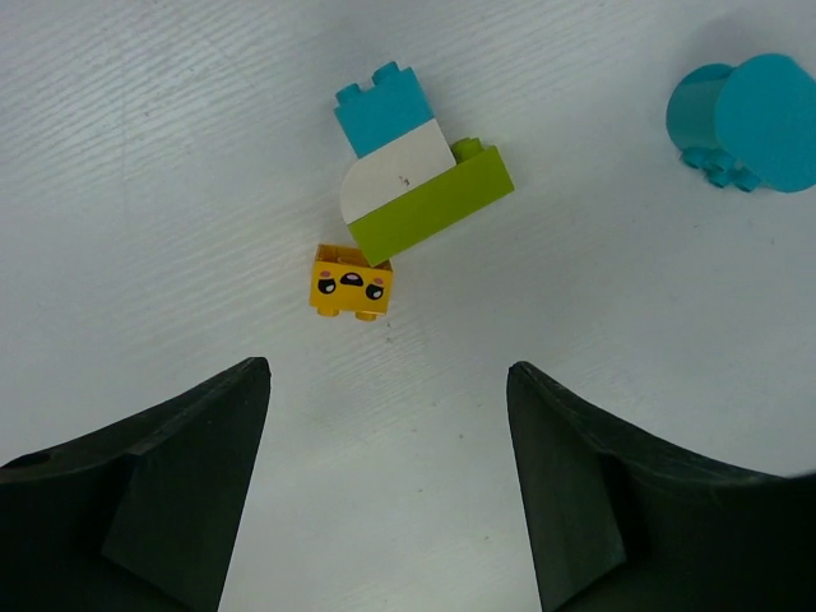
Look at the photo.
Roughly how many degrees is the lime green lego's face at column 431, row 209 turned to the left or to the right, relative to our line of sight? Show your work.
Normal (right, down, forward): x=0.12, y=0.32, z=-0.94
Result: 9° right
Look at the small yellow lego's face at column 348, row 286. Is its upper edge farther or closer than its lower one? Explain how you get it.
Normal (right, down, forward): x=0.10, y=0.33, z=-0.94
Result: closer
